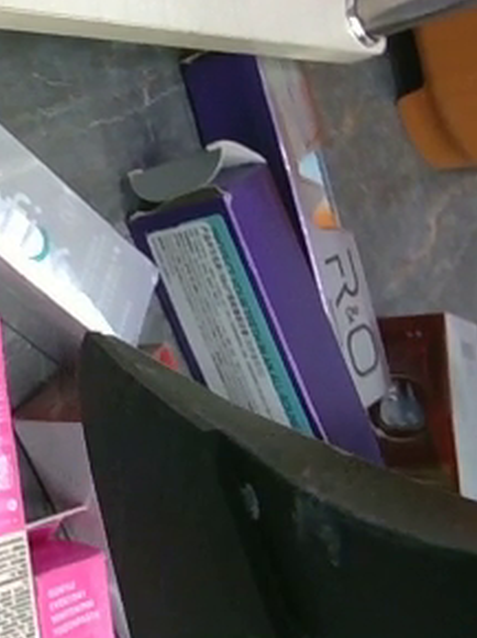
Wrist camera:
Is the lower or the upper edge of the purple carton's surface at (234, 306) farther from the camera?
lower
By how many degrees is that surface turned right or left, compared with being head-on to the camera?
22° left
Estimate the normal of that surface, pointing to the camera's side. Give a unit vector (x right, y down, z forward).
[-0.34, 0.45, -0.83]
